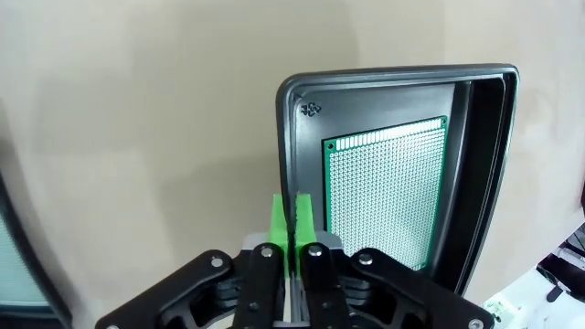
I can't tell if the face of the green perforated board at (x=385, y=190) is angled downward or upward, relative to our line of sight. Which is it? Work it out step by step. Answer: Normal (right, down, forward): (0.27, 0.40, -0.88)
Result: Down
